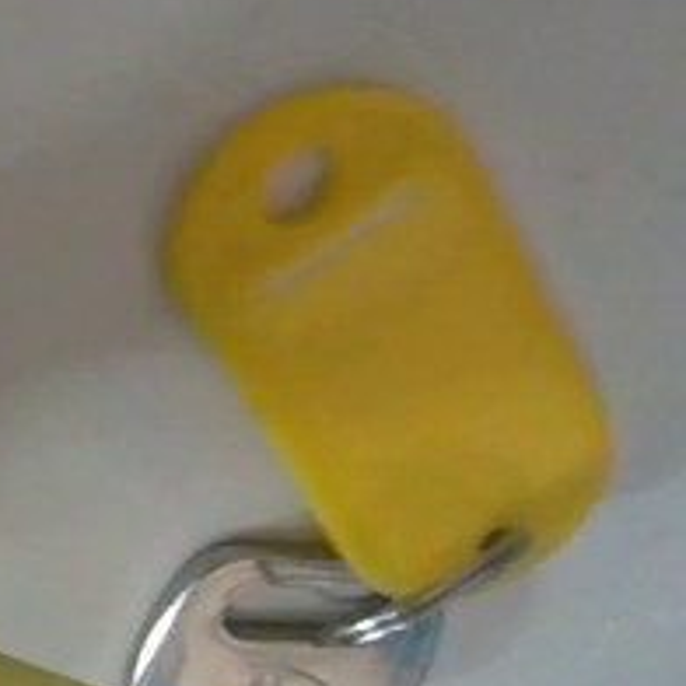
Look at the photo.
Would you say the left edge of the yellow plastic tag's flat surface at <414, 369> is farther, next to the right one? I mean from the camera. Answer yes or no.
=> no
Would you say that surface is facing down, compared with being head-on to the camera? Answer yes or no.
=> yes
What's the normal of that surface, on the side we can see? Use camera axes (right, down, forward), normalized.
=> (0.49, 0.50, -0.72)
